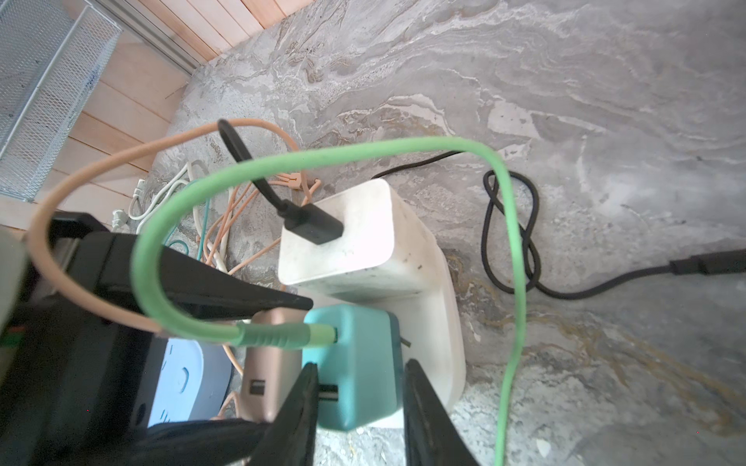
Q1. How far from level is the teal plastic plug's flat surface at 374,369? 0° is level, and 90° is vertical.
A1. 83°

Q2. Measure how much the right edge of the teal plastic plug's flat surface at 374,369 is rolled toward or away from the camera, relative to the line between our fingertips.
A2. Away from the camera by 50°

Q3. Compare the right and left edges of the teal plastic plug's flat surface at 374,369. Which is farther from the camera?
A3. The right edge

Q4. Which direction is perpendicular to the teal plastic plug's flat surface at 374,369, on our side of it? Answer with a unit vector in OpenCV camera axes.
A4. x=0.81, y=-0.25, z=-0.54

